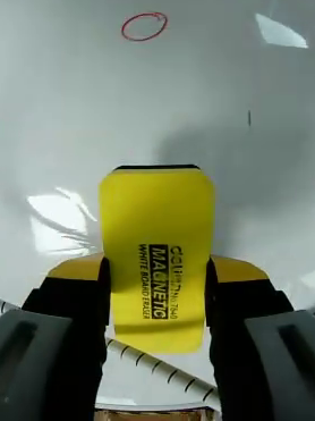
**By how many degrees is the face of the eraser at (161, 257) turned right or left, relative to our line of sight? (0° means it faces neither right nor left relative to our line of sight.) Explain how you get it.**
Normal (right, down, forward): x=-0.04, y=0.25, z=-0.97
Result: 2 degrees left

